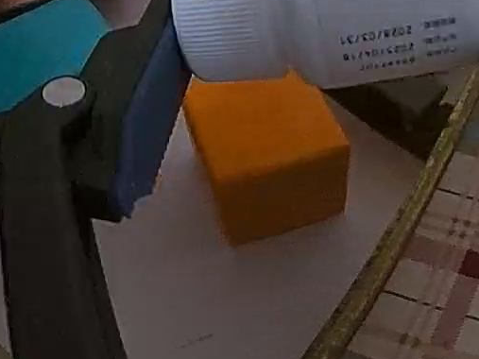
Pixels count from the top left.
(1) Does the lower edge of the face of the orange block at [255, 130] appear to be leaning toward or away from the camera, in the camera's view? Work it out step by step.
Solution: Normal (right, down, forward): x=-0.08, y=-0.49, z=-0.87
Result: Toward the camera
